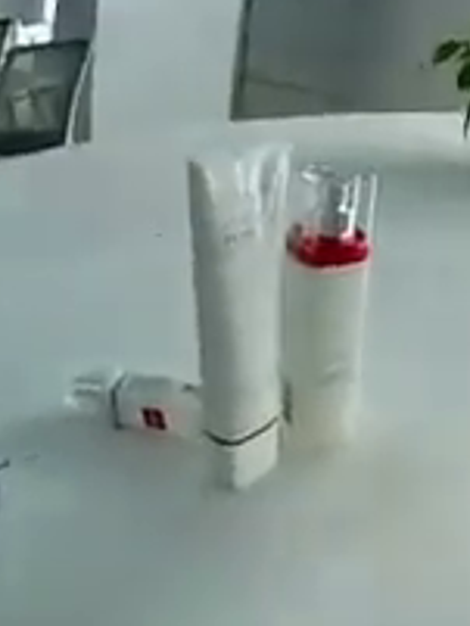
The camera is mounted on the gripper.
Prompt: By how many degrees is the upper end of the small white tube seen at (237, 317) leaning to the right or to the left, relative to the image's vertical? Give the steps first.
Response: Ends: upper (236, 148); lower (249, 486)
Result: 2° left

